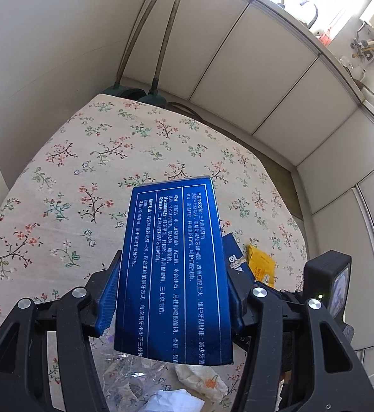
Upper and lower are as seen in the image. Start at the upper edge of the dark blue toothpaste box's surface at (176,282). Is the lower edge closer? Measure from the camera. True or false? True.
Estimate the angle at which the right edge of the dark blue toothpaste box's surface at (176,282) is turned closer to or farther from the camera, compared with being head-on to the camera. Closer by 13 degrees.
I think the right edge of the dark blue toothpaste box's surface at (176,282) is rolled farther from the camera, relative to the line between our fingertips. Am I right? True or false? False.
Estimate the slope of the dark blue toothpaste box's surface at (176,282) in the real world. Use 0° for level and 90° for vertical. 37 degrees.
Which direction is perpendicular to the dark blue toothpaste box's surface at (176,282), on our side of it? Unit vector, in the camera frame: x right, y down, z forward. [-0.18, -0.59, -0.79]
